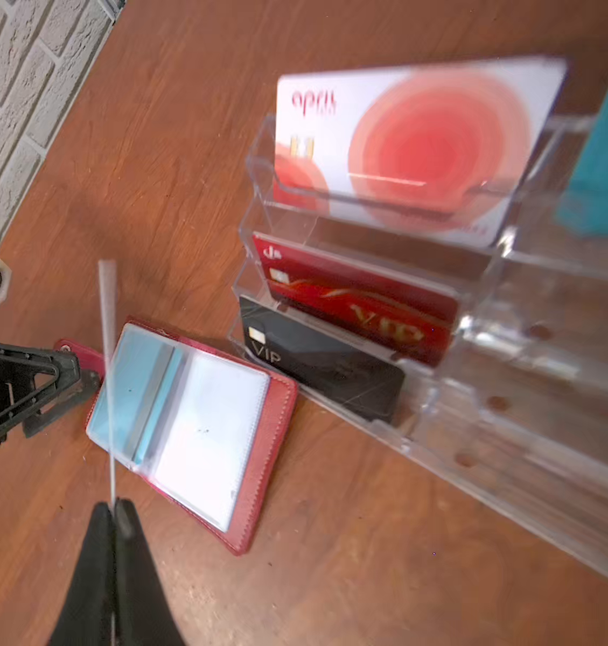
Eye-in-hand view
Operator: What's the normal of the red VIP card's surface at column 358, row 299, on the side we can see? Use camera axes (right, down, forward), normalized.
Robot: [-0.46, 0.80, -0.39]
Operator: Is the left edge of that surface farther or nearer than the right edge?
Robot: Farther.
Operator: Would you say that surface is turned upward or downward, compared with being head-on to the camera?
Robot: Down.
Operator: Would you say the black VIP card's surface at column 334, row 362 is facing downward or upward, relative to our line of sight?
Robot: Down.
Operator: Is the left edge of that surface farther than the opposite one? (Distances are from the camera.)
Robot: Yes.
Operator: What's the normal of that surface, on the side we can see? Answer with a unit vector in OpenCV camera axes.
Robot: [-0.54, 0.63, -0.56]
